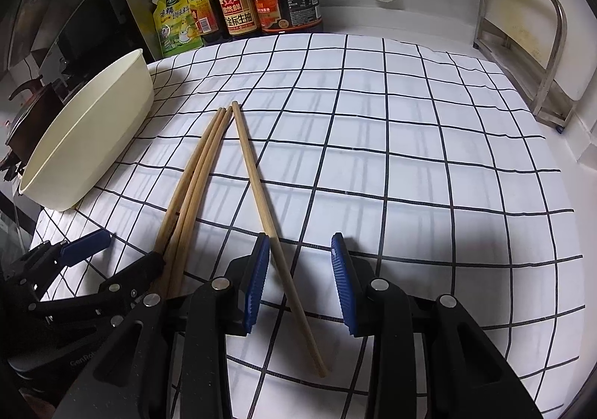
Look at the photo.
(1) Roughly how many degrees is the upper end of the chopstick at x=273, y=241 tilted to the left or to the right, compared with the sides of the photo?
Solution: 18 deg to the left
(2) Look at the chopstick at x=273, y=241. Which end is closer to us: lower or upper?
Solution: the lower end
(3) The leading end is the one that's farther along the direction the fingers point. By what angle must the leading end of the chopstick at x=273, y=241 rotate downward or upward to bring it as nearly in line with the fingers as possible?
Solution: turn it 40 deg downward
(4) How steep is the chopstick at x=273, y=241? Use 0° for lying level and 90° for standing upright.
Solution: 1 deg
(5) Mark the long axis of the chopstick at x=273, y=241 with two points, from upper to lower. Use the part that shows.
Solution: x=234, y=101 and x=324, y=376
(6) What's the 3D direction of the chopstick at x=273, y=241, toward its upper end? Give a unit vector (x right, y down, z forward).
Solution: x=-0.33, y=-0.82, z=0.47
